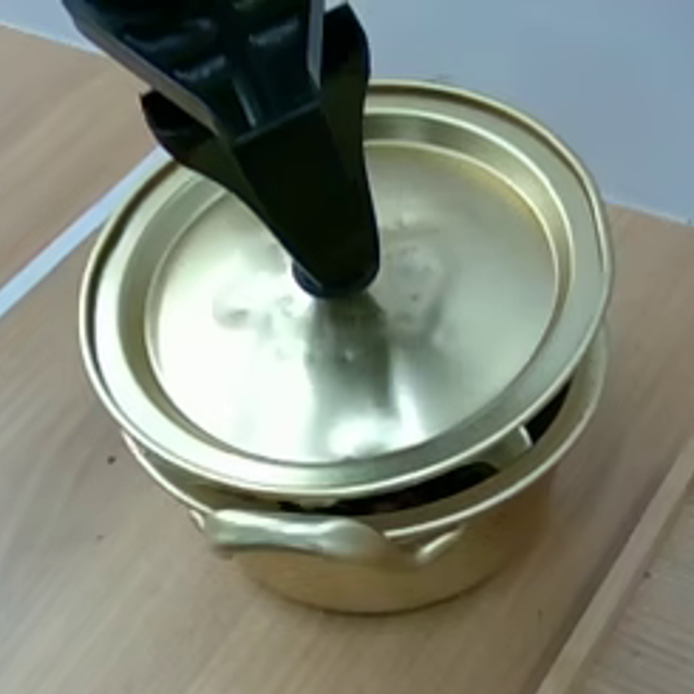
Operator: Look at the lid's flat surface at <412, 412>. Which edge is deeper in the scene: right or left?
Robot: Left
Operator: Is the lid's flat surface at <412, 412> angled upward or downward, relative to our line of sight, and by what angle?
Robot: Up by 36 degrees
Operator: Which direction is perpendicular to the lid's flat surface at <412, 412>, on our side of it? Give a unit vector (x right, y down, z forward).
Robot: [-0.17, -0.63, -0.76]
